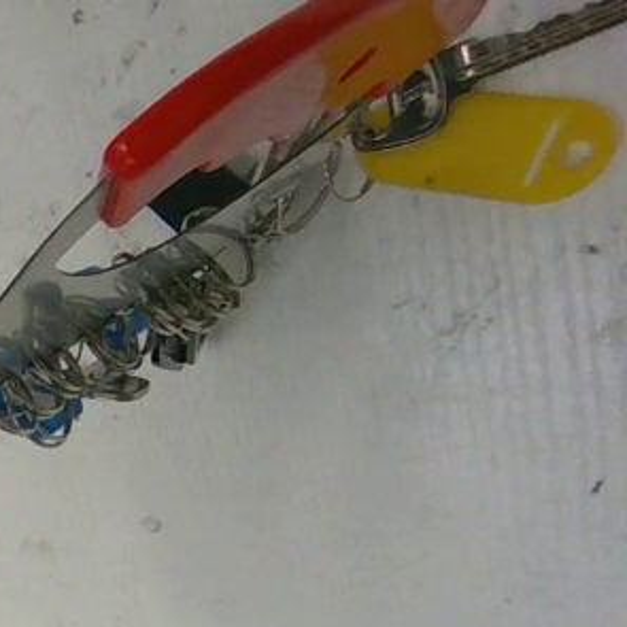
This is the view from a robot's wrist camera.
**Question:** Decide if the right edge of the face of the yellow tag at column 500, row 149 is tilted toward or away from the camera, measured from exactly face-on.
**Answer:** toward

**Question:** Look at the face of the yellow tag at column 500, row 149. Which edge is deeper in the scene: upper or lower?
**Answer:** lower

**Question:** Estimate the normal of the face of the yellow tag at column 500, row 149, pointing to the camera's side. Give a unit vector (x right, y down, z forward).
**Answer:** x=-0.26, y=0.27, z=-0.93

